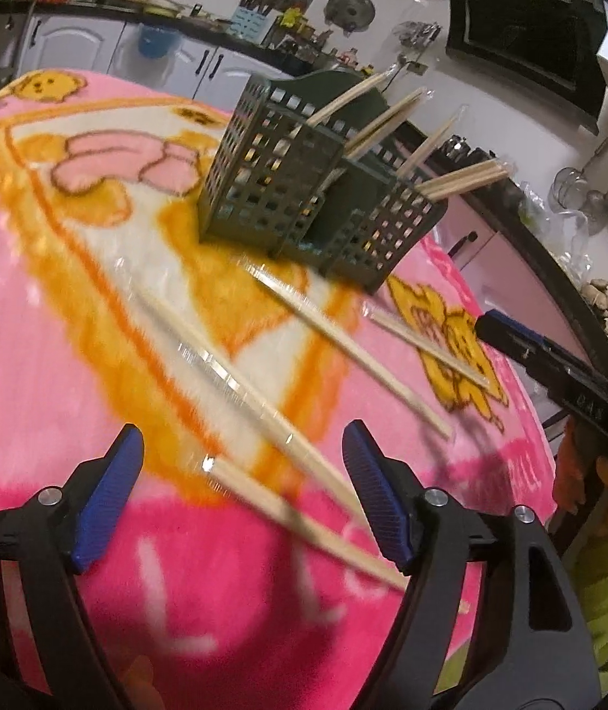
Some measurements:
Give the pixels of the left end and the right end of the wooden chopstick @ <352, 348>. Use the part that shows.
<246, 264> and <450, 437>
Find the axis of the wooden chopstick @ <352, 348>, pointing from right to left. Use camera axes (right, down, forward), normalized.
[-0.78, -0.62, -0.11]
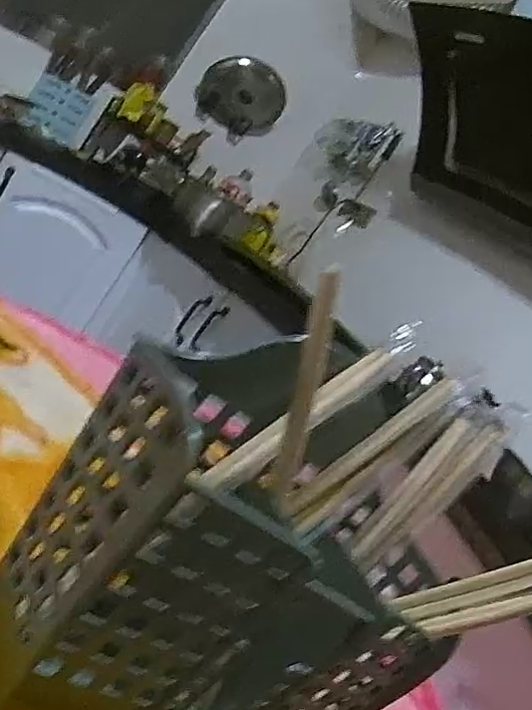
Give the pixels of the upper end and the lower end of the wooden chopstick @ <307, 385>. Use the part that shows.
<331, 265> and <275, 505>
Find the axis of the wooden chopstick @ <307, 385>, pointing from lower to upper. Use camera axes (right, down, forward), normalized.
[0.25, -0.97, -0.06]
